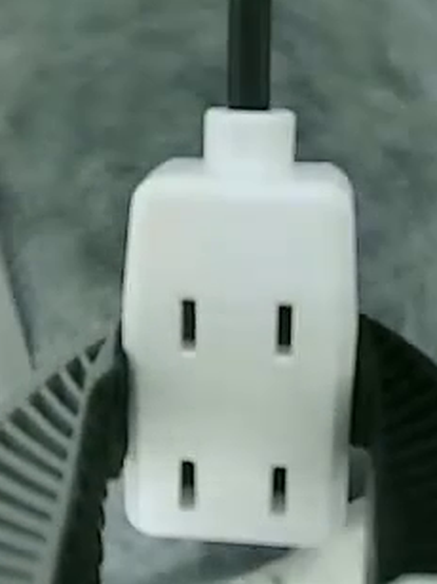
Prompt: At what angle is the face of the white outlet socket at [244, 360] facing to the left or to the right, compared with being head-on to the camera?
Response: To the left by 4 degrees

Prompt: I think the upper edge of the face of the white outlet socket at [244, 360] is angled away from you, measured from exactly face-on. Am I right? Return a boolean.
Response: False

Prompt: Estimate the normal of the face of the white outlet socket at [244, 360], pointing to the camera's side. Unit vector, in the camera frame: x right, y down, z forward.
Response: [-0.10, 0.26, -0.96]

